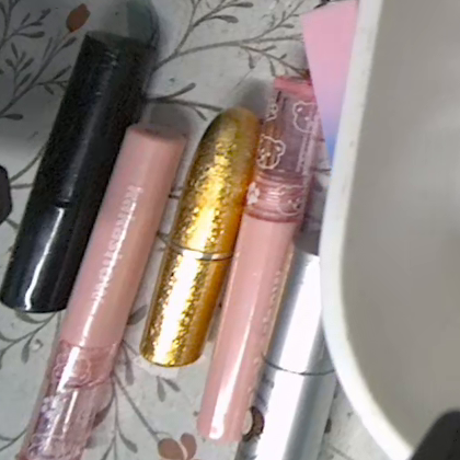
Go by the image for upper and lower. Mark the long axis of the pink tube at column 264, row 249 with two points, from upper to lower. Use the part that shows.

column 304, row 80 and column 217, row 441

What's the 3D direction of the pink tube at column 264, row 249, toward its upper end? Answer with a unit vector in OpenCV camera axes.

x=0.18, y=-0.95, z=-0.26

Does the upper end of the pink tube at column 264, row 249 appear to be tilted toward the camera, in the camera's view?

Yep.

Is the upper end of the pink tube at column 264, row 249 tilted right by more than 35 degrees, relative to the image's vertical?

Nope.

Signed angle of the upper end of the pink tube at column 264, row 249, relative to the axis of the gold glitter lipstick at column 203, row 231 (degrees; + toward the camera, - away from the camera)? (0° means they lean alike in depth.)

-4

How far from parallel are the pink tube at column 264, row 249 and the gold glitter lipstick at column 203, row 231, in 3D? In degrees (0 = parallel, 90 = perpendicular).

5 degrees.

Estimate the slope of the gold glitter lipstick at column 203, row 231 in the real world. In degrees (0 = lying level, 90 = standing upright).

1 degree.

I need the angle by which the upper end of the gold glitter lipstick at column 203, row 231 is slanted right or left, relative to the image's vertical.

Right by 15 degrees.

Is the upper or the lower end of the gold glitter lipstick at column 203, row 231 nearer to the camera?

Upper.

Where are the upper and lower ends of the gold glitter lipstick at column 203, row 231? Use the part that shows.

column 237, row 107 and column 167, row 367

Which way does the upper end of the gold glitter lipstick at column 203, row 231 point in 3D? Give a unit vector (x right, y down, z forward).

x=0.20, y=-0.92, z=-0.33

